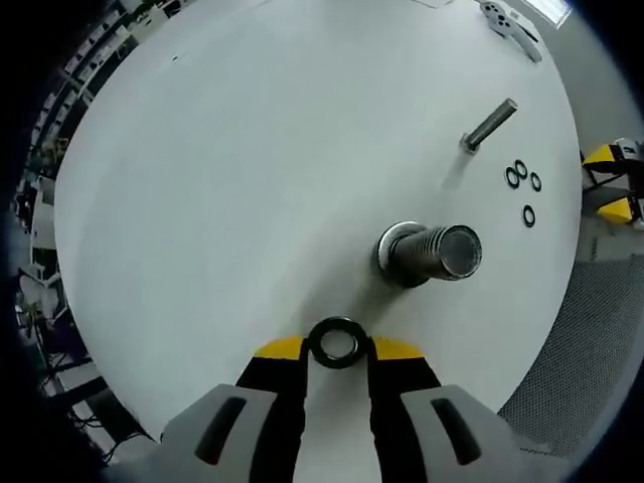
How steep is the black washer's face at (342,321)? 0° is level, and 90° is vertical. 2°
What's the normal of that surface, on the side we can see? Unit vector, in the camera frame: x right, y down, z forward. [-0.06, -0.11, -0.99]
